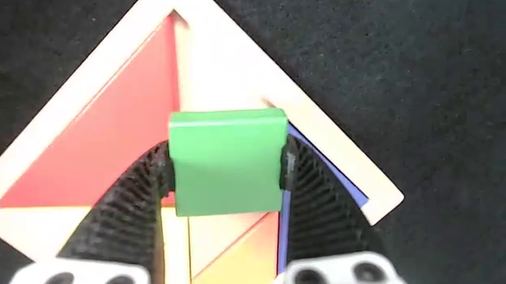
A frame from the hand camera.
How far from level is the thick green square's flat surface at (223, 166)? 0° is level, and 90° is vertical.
4 degrees

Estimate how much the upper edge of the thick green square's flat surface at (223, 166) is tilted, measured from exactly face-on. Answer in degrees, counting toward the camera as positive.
29

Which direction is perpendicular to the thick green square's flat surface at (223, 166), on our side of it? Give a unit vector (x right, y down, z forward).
[0.14, 0.42, -0.90]

